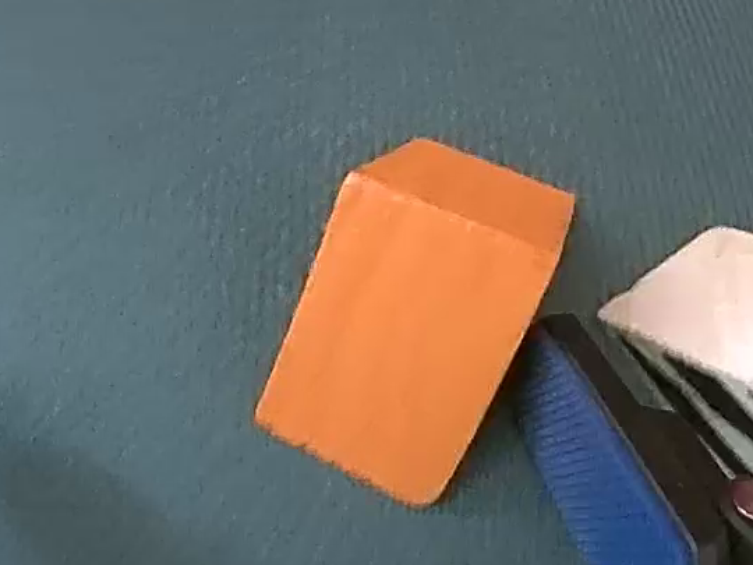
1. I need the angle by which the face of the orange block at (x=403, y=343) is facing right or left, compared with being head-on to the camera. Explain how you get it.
Normal (right, down, forward): [-0.31, 0.26, -0.91]
Result: Left by 17°.
